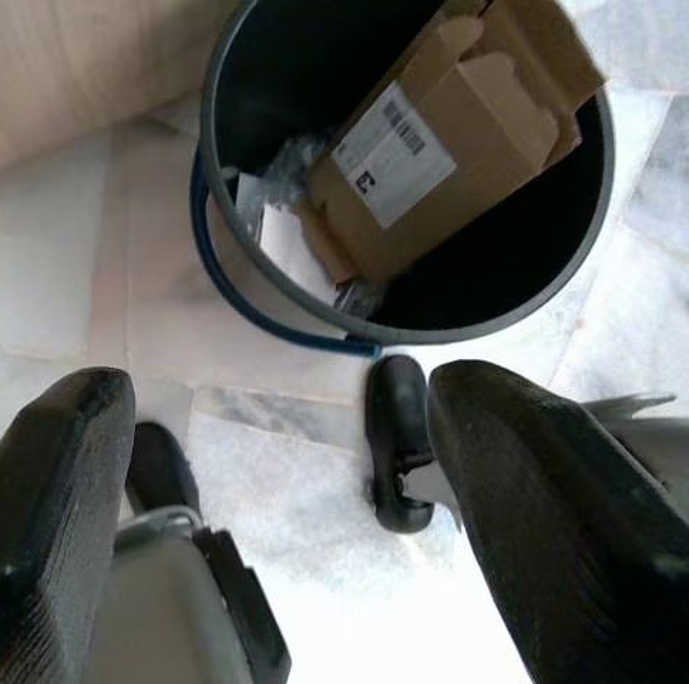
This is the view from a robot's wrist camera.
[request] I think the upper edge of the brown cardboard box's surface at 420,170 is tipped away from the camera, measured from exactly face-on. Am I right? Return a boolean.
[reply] false
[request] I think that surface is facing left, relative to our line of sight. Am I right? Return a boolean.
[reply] true
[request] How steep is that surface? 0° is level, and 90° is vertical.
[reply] 66 degrees
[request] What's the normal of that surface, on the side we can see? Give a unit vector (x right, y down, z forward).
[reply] [-0.63, 0.43, -0.64]
